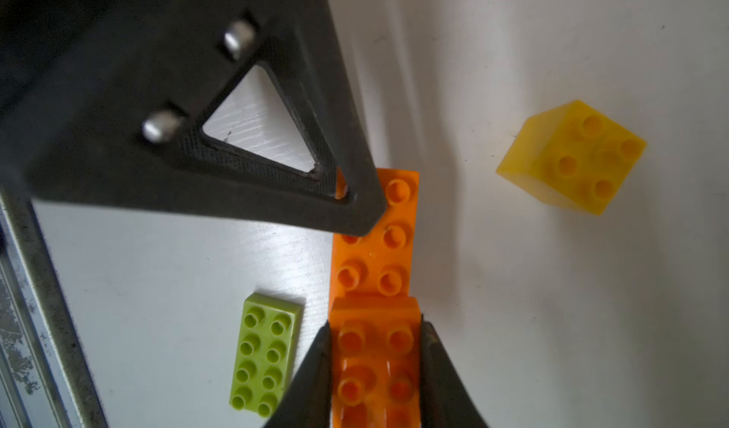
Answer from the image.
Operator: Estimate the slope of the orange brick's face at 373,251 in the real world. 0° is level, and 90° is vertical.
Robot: 10 deg
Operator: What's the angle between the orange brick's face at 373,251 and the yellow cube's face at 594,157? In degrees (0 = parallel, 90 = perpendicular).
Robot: 13 deg
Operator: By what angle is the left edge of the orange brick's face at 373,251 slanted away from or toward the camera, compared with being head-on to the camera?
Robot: 5 deg toward
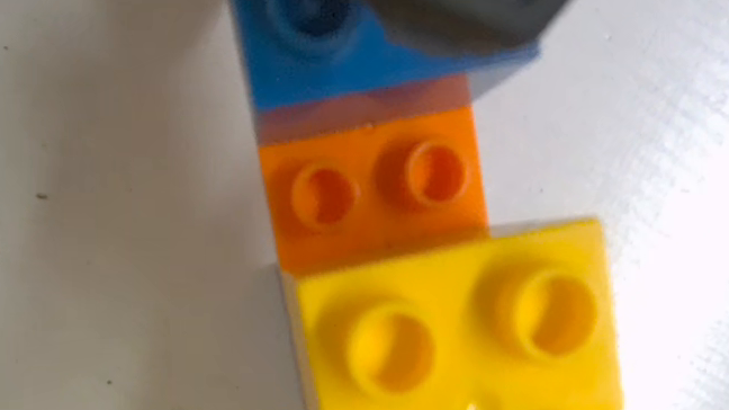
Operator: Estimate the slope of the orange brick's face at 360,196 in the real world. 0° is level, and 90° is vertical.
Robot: 10 deg
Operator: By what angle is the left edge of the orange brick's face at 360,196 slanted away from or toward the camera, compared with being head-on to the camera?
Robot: 2 deg away
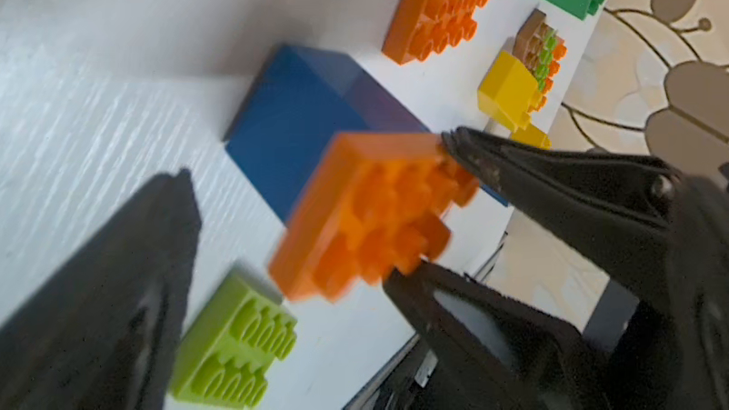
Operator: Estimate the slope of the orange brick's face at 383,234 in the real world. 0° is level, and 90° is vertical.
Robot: 14 deg
